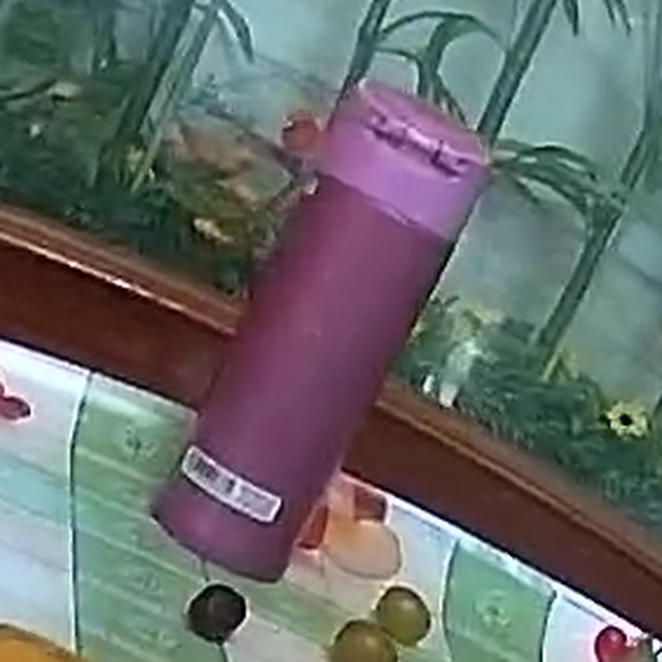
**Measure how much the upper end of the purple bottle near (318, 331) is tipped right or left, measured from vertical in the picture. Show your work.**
Ends: upper (420, 101); lower (209, 563)
Result: 25 degrees right

